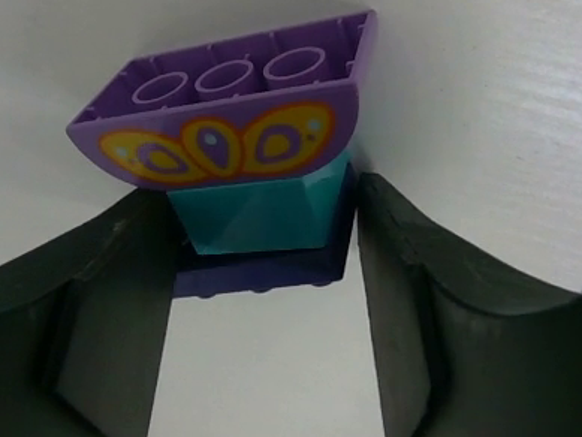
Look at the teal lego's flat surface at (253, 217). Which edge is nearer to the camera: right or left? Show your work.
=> Normal (right, down, forward): [-0.13, 0.74, -0.66]
Result: Right.
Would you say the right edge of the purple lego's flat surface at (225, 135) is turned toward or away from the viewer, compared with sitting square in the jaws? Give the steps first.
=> Normal (right, down, forward): [-0.16, 0.73, -0.67]
Line between the fingertips: [1.00, -0.01, -0.01]
Result: Toward.
